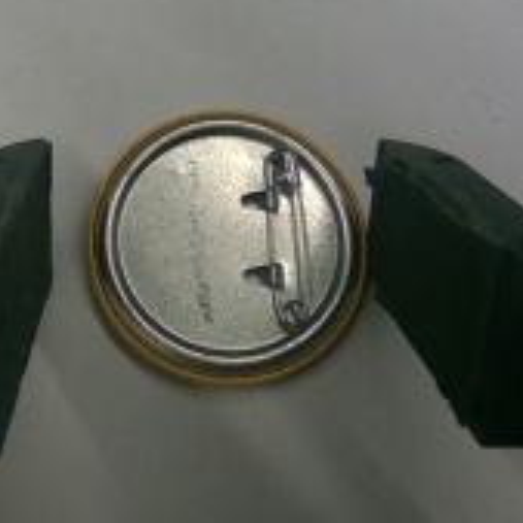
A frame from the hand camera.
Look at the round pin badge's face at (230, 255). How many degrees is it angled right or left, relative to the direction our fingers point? 2 degrees left.
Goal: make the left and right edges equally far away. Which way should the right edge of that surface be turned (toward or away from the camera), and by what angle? Turn it 6 degrees toward the camera.
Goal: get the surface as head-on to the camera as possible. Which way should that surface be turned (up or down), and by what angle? Turn it 12 degrees down.
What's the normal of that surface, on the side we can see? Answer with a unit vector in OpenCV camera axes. [0.14, -0.20, -0.97]
